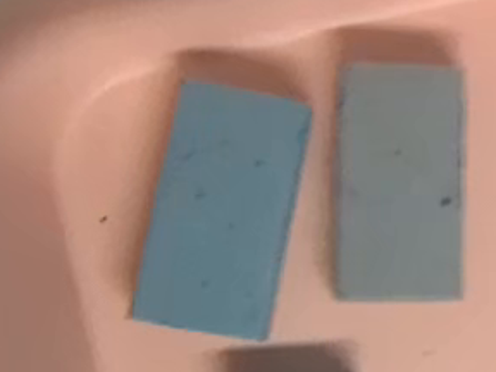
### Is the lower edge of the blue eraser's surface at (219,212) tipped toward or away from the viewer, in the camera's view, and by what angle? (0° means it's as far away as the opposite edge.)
Toward the viewer by 6°.

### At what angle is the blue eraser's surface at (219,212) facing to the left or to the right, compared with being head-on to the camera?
To the left by 8°.

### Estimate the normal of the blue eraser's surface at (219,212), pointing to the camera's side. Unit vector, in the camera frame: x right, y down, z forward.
(-0.12, -0.13, -0.98)

